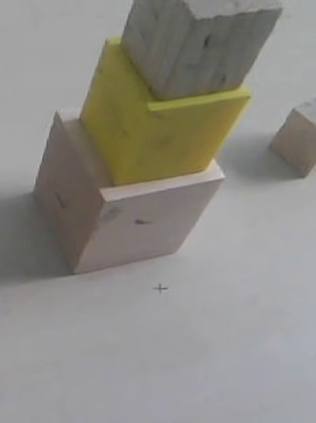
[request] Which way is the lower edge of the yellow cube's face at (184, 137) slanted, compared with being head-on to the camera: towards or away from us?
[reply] away from us
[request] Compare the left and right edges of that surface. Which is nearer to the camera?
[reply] the left edge
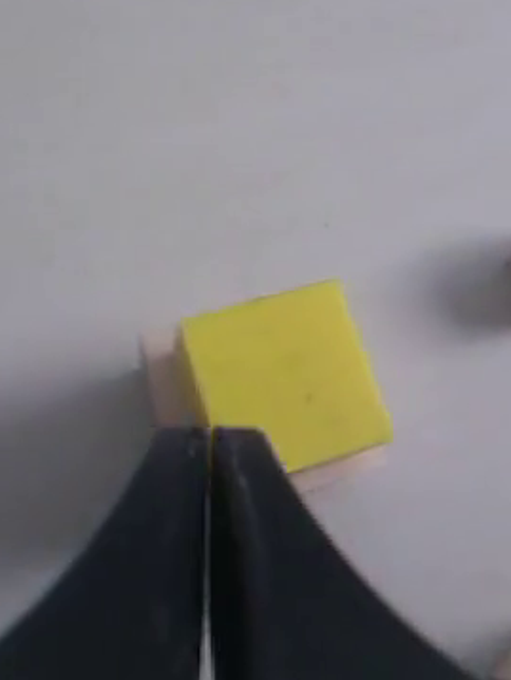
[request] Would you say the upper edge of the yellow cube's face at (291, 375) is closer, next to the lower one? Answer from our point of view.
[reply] no
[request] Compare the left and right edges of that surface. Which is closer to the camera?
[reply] the left edge
